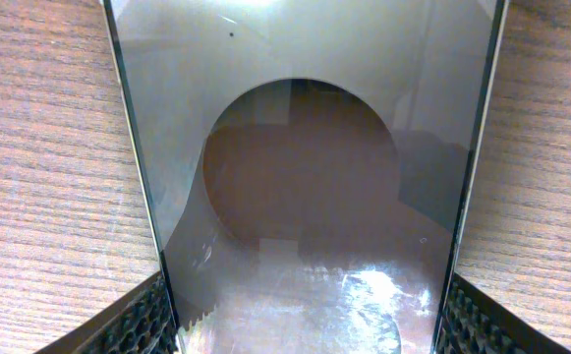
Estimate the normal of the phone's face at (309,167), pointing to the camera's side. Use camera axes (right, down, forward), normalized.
[-0.11, 0.37, -0.92]
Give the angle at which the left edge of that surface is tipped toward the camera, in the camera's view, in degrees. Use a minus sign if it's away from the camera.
-2
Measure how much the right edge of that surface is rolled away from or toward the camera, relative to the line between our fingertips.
Toward by 1°
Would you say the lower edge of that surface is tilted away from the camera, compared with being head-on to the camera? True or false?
True
